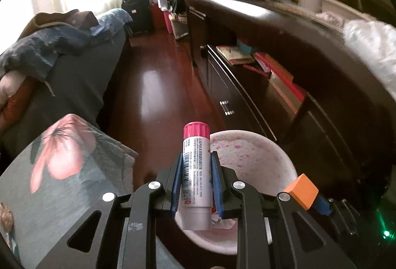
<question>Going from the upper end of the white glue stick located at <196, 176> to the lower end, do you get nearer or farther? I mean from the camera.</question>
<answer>nearer</answer>
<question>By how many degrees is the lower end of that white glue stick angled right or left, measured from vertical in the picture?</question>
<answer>0 degrees</answer>
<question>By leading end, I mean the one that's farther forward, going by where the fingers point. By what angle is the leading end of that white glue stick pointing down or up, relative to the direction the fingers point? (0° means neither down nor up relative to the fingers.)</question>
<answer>up by 42 degrees</answer>
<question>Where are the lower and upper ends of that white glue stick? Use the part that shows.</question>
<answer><195, 230> and <196, 122></answer>
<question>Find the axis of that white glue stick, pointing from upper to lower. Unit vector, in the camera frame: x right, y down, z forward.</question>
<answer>[0.00, 0.89, -0.45]</answer>
